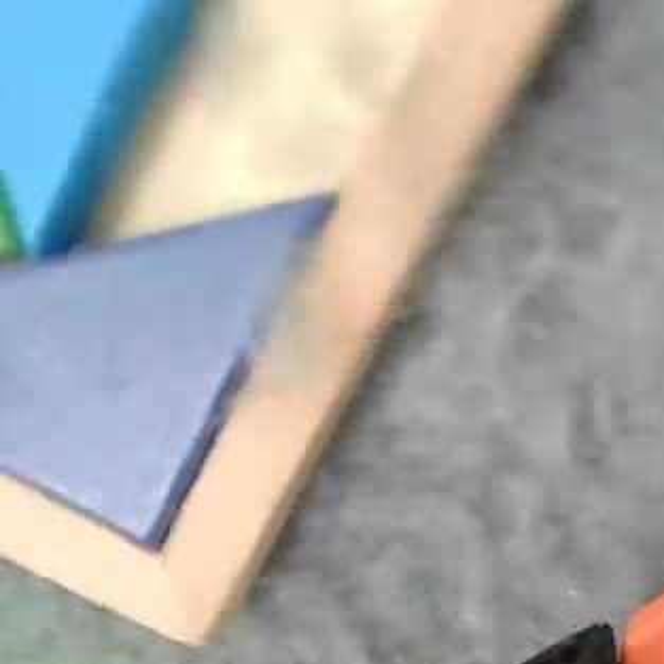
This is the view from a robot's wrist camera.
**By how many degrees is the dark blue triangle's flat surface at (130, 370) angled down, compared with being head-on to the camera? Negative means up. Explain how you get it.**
Normal (right, down, forward): [-0.34, 0.07, -0.94]
Result: 8

